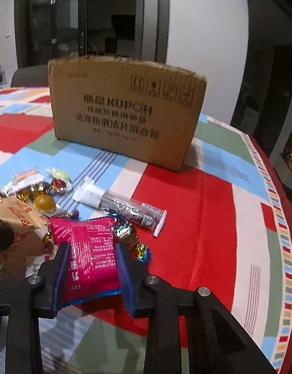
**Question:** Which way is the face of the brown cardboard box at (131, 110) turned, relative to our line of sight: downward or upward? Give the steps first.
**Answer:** Normal (right, down, forward): [-0.25, 0.64, -0.73]
Result: down

